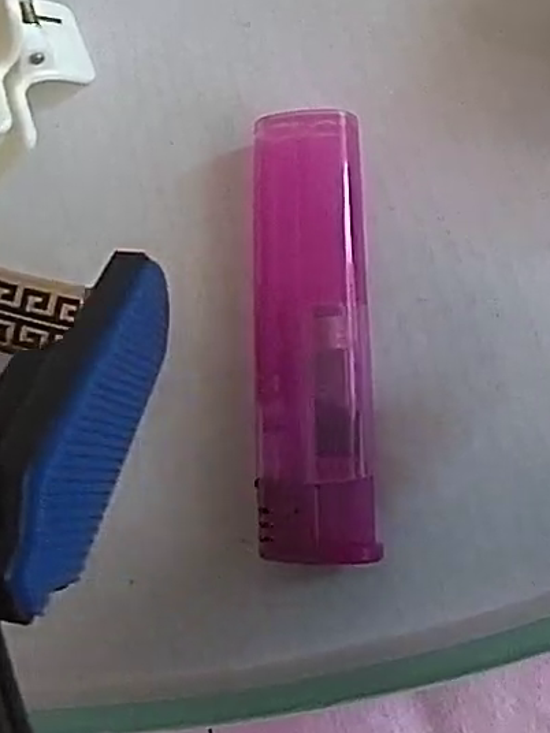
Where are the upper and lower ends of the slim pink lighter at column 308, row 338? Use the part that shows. column 306, row 110 and column 313, row 564
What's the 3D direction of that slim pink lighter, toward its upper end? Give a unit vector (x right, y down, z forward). x=0.00, y=-0.99, z=0.11
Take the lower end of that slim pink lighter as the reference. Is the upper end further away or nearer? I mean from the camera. further away
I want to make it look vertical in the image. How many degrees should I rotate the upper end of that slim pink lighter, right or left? turn it 1° right
